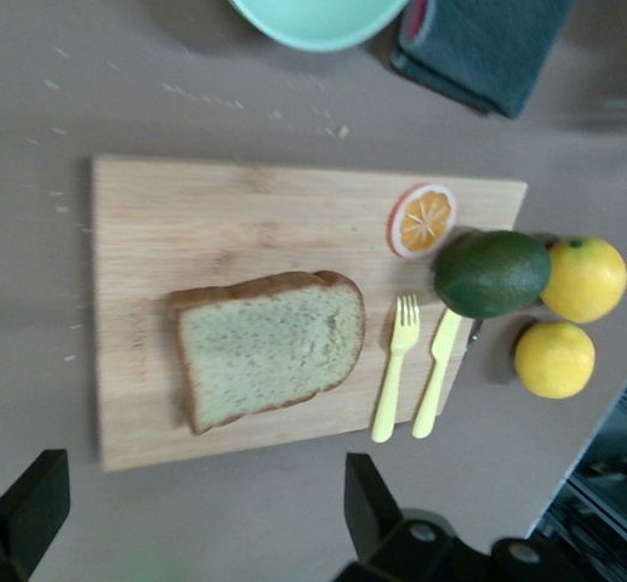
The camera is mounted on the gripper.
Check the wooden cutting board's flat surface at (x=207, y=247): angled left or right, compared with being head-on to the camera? Right
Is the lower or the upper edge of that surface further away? Lower
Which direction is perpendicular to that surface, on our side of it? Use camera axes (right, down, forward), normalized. x=0.45, y=0.43, z=-0.78
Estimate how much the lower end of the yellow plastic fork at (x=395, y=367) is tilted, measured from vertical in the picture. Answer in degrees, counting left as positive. 13
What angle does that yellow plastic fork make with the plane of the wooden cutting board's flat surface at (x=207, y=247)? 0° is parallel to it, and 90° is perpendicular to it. 2 degrees
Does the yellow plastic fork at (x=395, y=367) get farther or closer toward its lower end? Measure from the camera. Farther
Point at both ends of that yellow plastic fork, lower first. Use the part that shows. (x=378, y=442) and (x=412, y=294)
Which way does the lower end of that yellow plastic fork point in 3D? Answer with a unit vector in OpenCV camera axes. x=-0.10, y=0.88, z=0.47
